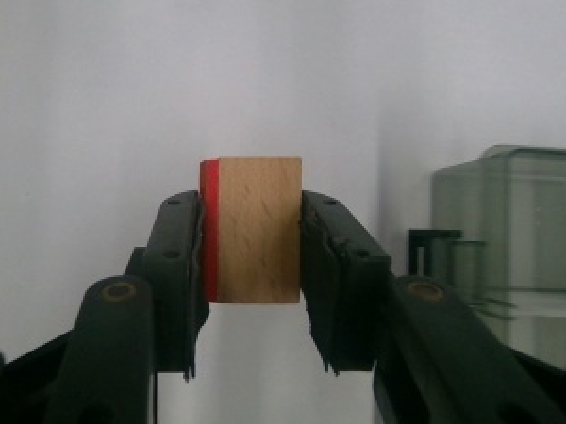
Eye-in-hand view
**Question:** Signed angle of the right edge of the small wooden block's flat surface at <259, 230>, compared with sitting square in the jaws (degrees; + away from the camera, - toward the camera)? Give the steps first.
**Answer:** Normal (right, down, forward): [0.20, 0.02, -0.98]
Line between the fingertips: [0.99, 0.00, 0.17]
Result: 1

